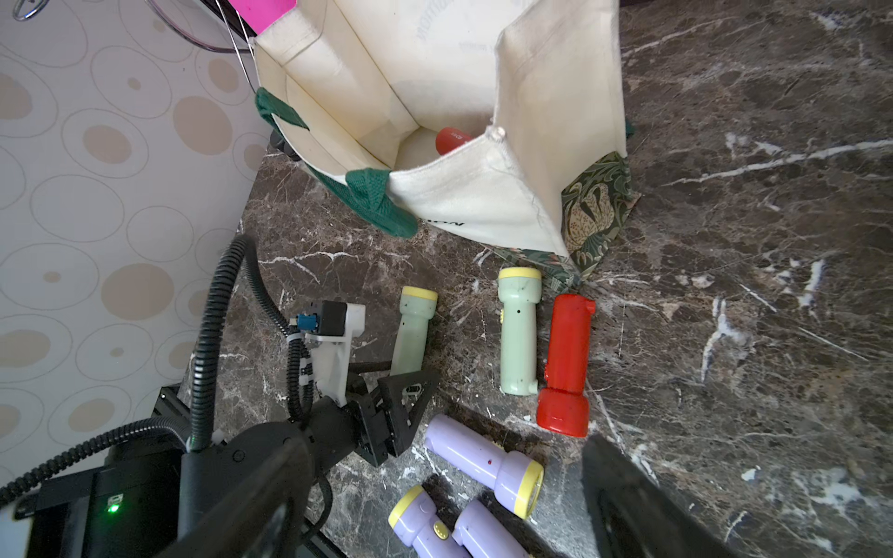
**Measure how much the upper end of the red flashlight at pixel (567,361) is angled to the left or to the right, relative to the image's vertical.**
Right by 4°

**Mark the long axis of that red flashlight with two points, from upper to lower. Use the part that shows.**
(572,294) and (561,433)

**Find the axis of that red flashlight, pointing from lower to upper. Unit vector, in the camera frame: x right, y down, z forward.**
x=0.19, y=-0.95, z=0.27

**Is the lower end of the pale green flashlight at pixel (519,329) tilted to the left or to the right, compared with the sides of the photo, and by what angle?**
Left by 2°

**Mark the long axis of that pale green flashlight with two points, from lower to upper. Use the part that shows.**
(517,395) and (521,267)

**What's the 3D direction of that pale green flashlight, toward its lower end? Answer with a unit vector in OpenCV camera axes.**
x=-0.06, y=0.99, z=-0.14

